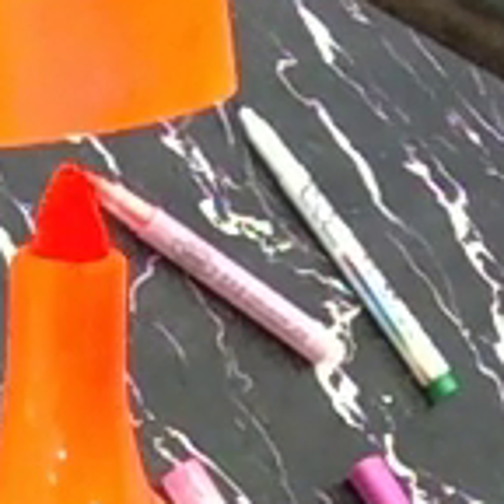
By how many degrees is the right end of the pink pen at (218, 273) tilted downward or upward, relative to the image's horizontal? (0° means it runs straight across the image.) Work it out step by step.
Ends: right (342, 362); left (93, 184)
Result: 36° downward
